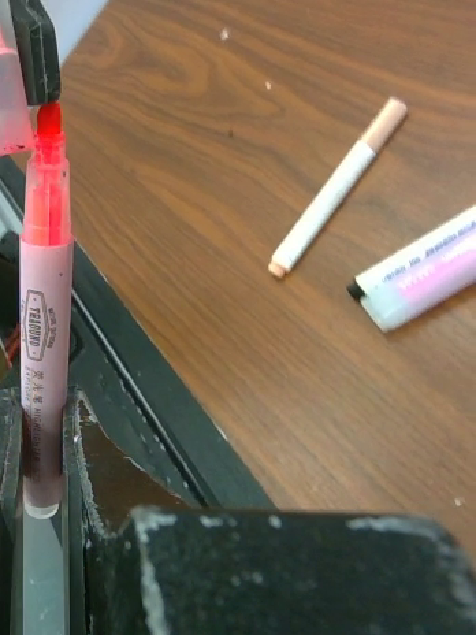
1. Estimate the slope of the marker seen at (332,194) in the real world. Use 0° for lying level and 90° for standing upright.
1 deg
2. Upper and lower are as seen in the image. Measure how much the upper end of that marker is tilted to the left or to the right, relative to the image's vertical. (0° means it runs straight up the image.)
To the right by 36 deg
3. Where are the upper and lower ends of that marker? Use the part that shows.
(400,101) and (273,275)
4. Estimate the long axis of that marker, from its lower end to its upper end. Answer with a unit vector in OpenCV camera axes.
[0.57, -0.82, 0.03]
